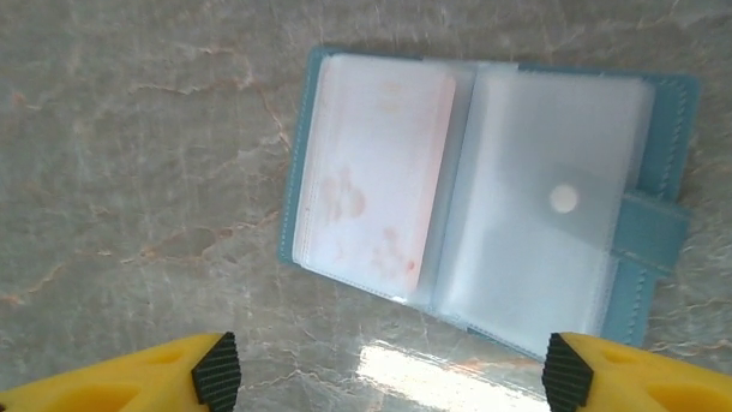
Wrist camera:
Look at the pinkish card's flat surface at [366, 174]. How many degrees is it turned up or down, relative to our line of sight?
0°.

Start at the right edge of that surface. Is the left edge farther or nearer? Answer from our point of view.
Farther.

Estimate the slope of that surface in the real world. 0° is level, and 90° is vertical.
1°.

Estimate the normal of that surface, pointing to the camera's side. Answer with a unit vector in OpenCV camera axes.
[-0.51, 0.05, -0.86]

